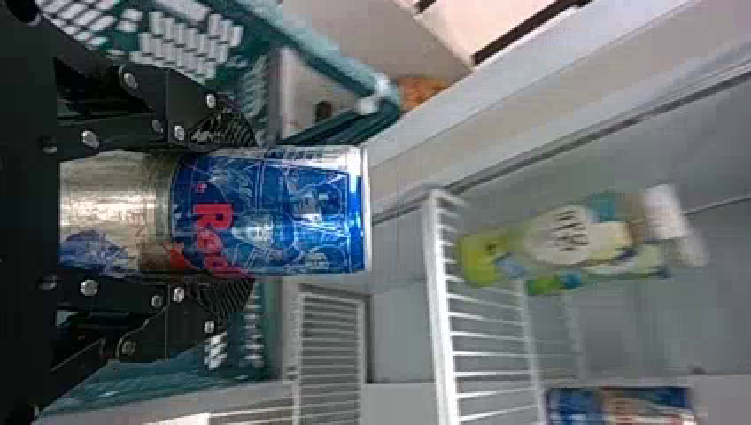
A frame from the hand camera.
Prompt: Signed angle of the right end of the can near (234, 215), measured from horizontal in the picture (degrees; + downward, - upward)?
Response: -1

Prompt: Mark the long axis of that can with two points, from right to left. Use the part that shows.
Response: (369, 213) and (61, 218)

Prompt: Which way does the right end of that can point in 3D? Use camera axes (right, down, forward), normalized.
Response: [1.00, -0.02, -0.01]

